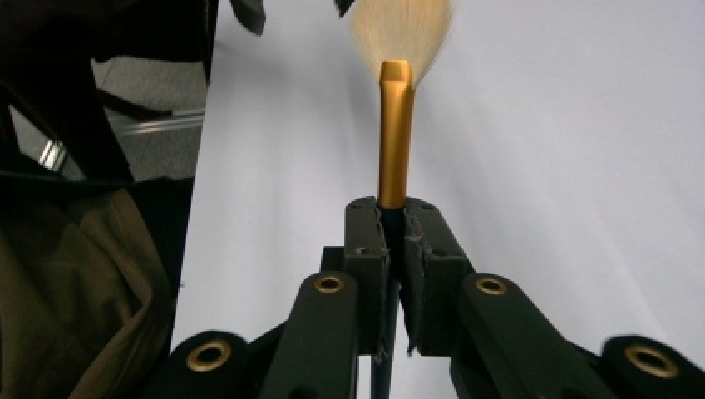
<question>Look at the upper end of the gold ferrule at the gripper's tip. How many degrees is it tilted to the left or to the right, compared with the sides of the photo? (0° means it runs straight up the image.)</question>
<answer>0 degrees</answer>
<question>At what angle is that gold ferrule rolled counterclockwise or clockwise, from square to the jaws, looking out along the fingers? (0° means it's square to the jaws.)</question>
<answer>3 degrees CCW</answer>
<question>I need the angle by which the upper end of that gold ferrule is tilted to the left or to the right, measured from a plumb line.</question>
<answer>2 degrees left</answer>
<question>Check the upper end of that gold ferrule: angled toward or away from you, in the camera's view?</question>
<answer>toward</answer>
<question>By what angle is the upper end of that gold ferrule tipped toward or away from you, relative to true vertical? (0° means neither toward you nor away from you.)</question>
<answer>32 degrees away</answer>
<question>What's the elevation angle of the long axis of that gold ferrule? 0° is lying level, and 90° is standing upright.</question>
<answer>58 degrees</answer>
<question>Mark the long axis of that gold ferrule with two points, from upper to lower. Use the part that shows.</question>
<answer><396, 60> and <396, 208></answer>
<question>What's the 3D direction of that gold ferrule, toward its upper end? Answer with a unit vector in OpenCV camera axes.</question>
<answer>(-0.04, -0.92, -0.40)</answer>
